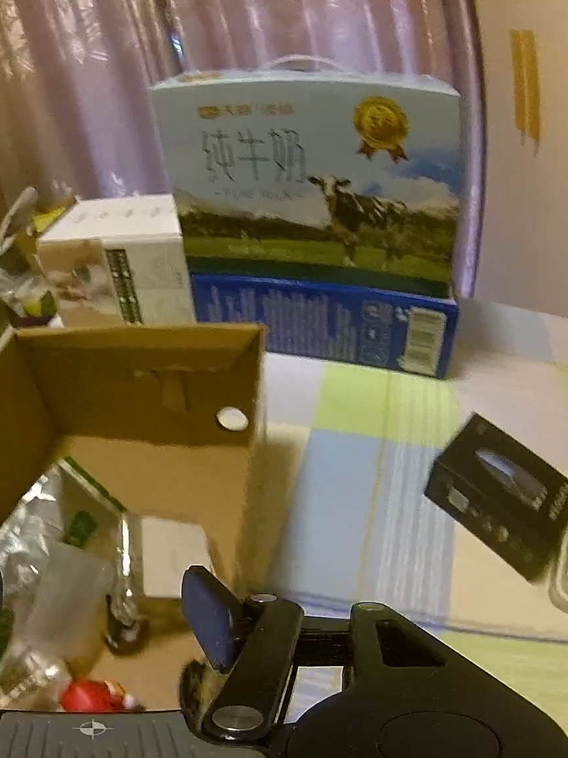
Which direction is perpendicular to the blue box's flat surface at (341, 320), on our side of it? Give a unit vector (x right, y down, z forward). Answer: x=-0.20, y=0.62, z=-0.76
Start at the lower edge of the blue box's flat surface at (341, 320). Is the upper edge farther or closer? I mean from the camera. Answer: Closer
